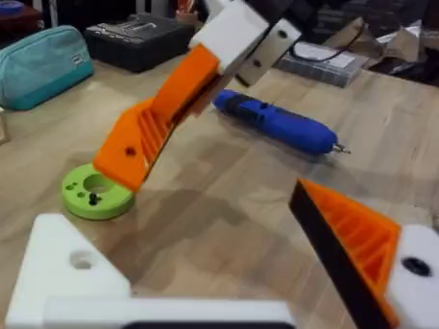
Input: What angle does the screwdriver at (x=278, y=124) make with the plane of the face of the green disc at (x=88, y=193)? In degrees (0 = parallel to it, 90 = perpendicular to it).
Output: 1 deg
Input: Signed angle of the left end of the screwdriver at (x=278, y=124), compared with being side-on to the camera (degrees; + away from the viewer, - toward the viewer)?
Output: 22
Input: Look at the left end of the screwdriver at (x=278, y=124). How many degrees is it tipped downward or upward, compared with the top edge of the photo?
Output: Up by 23 deg
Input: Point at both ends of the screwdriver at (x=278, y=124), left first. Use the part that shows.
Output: (x=215, y=96) and (x=349, y=154)
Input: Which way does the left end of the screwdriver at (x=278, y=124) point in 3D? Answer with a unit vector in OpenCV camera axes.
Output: [-0.78, -0.46, 0.43]
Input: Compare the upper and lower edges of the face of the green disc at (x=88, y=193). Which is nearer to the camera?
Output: Lower
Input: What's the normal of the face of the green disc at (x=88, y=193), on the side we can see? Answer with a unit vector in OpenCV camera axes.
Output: [0.18, -0.79, -0.58]
